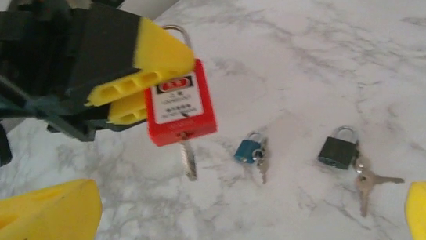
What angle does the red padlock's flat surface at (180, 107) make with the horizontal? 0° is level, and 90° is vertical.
27°

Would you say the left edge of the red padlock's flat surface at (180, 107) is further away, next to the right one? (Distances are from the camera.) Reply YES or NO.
YES

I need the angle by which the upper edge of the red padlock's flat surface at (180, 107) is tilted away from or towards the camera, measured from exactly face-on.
Away by 25°

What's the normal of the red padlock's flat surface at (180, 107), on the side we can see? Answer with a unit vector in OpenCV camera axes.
(-0.10, -0.38, -0.92)

